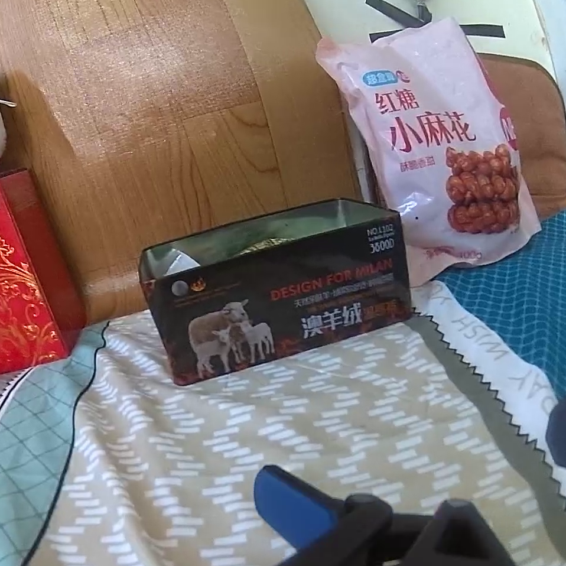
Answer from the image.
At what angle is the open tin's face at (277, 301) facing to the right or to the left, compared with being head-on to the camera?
17 degrees right

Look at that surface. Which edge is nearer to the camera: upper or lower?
upper

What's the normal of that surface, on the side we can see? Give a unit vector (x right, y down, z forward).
(0.29, 0.26, -0.92)

